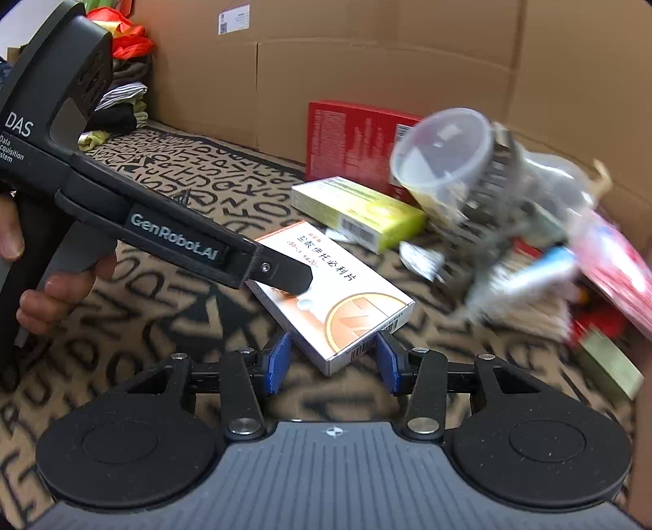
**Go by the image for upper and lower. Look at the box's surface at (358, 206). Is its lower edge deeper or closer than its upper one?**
closer

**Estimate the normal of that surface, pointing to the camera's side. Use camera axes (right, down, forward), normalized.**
x=0.01, y=-0.81, z=-0.59

